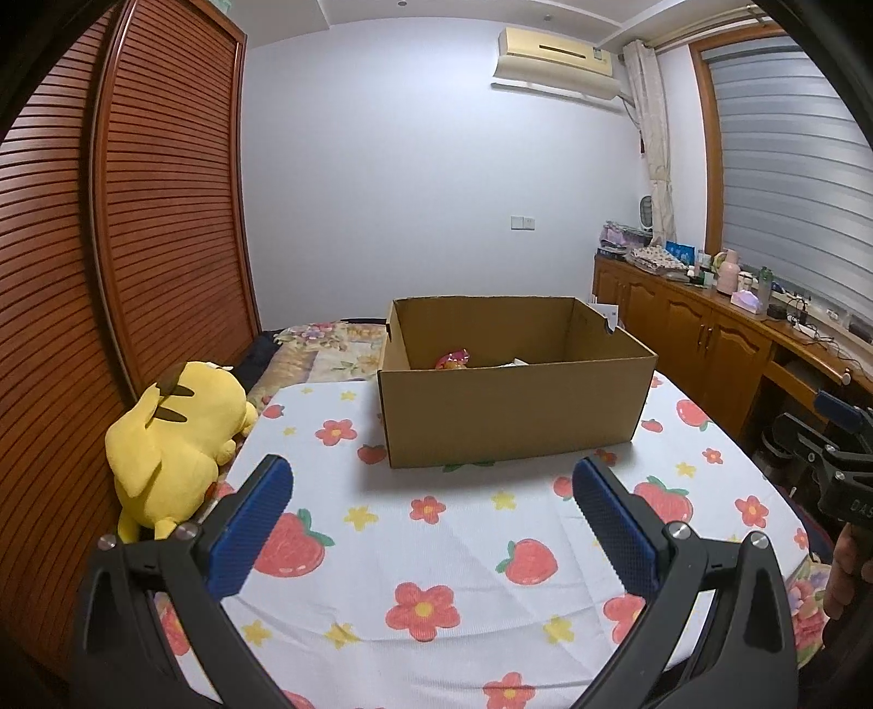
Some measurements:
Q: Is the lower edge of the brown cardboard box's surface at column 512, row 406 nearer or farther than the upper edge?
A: farther
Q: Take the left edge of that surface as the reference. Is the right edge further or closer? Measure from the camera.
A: further
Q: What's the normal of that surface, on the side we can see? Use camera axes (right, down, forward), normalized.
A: x=0.08, y=0.46, z=-0.89
